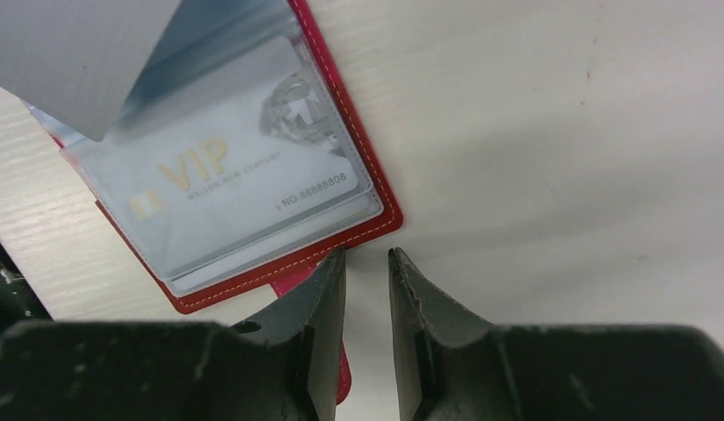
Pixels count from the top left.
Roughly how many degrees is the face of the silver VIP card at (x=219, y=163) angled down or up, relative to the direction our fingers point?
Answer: 30 deg up
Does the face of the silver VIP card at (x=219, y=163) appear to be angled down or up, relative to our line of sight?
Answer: Down
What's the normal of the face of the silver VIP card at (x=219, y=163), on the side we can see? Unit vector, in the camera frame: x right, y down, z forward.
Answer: (-0.04, 0.36, -0.93)
